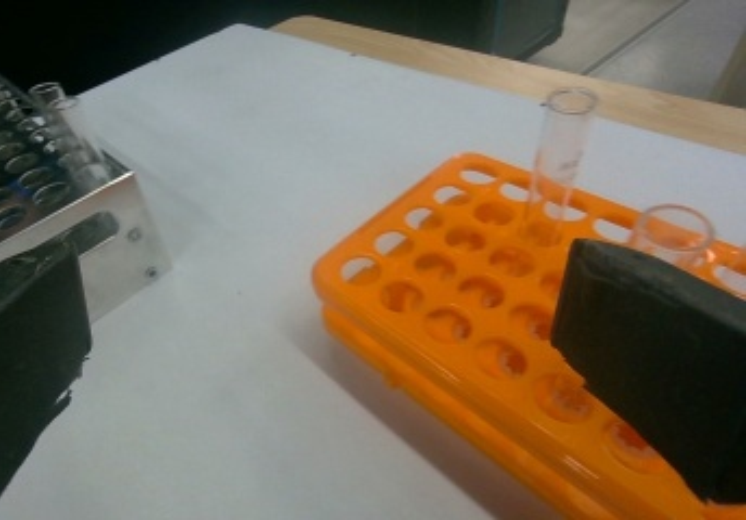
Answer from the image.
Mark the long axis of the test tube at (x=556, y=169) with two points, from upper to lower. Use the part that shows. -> (x=577, y=87) and (x=537, y=244)
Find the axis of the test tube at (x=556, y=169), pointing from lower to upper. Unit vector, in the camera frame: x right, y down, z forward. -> [-0.11, -0.58, -0.80]
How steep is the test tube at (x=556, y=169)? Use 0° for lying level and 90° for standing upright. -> 80°
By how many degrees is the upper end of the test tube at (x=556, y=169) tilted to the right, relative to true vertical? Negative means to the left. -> -2
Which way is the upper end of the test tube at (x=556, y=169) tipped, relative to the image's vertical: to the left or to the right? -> right
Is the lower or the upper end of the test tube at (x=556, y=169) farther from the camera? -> lower
